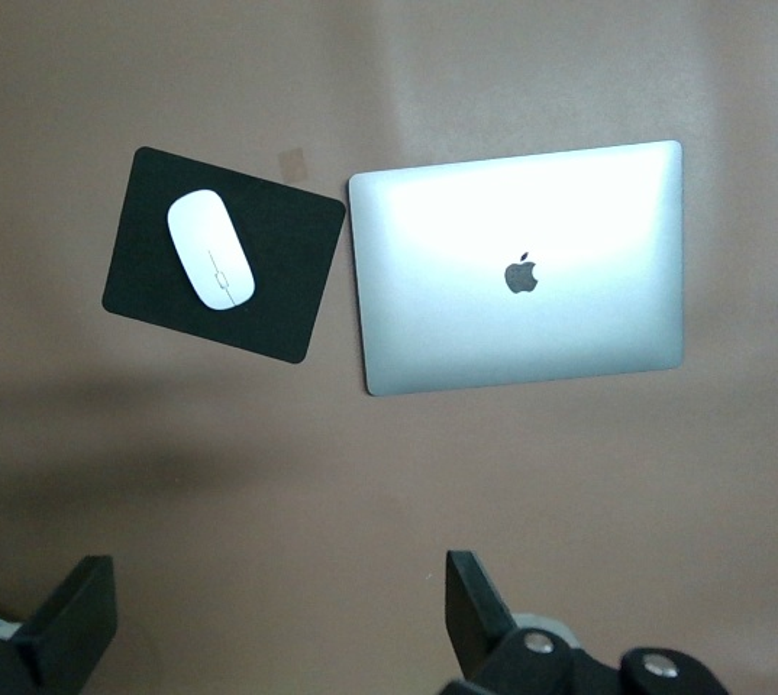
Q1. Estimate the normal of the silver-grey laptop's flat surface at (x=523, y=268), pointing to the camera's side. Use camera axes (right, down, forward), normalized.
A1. [0.09, 0.15, -0.98]

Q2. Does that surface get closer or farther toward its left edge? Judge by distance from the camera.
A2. closer

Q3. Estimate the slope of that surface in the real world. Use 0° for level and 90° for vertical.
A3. 0°

